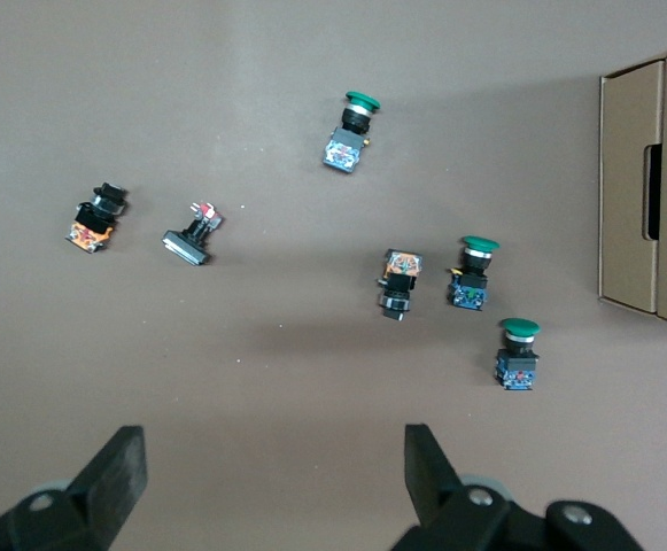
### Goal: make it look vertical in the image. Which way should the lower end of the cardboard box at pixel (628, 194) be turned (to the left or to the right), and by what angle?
0°

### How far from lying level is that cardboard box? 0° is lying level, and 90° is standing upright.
2°

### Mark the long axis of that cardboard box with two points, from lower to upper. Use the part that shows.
(628, 316) and (628, 64)

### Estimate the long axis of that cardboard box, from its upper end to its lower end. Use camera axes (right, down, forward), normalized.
[0.10, 0.98, 0.15]

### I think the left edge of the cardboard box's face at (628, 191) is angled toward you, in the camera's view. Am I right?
No

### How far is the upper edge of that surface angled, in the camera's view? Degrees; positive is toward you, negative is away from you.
6

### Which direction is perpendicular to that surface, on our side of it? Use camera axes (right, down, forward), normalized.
[-0.99, 0.11, -0.03]

